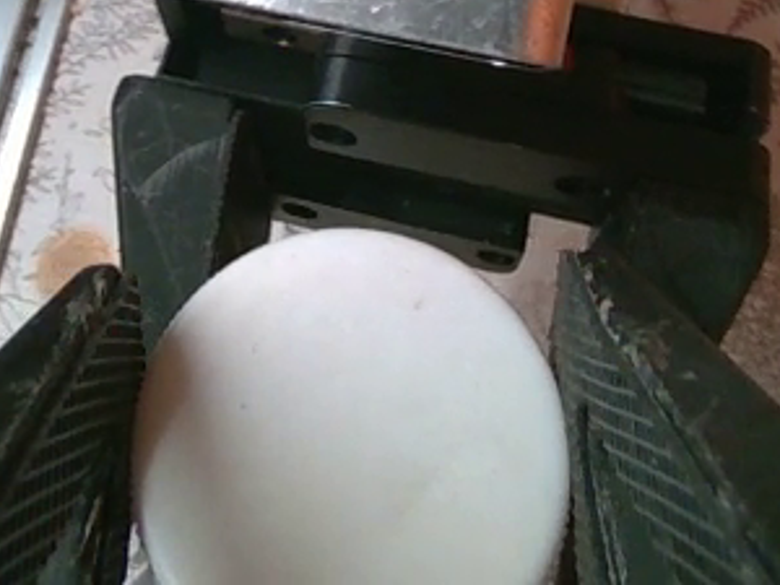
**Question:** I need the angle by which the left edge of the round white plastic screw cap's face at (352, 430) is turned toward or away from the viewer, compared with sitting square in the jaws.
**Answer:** 1° away

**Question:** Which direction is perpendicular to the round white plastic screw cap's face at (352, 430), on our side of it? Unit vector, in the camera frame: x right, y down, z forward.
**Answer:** x=0.02, y=-0.14, z=-0.99

